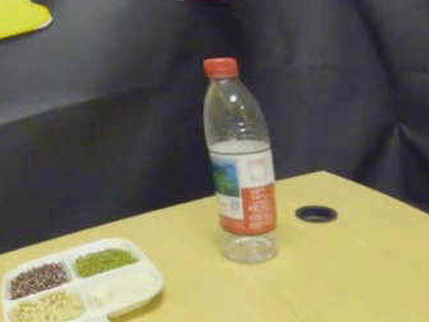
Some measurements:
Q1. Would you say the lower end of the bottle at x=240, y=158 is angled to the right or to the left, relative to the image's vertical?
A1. Right

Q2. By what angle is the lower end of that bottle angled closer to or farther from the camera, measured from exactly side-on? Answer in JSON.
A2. {"direction": "farther", "degrees": 7}

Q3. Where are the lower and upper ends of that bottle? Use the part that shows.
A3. x=249, y=262 and x=216, y=58

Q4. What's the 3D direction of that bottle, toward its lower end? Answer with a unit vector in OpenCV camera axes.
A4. x=0.10, y=0.99, z=0.11

